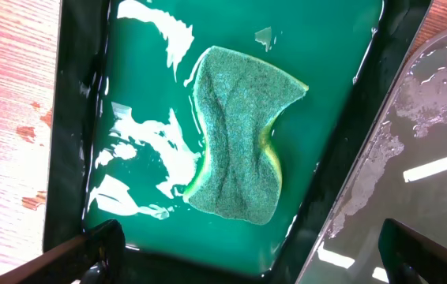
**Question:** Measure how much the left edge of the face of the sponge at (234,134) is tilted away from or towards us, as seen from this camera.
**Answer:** away by 5°

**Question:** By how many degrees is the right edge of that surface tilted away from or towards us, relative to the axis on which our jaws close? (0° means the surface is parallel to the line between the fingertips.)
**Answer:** towards by 1°

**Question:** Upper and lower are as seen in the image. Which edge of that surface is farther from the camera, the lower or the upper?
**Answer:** lower

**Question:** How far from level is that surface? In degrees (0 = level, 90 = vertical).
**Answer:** 2°

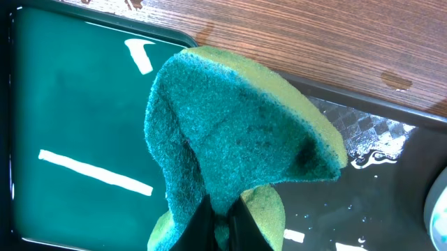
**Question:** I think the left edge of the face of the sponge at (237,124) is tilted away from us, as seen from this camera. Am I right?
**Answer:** yes

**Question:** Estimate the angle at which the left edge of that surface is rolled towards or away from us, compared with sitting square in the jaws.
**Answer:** away by 14°

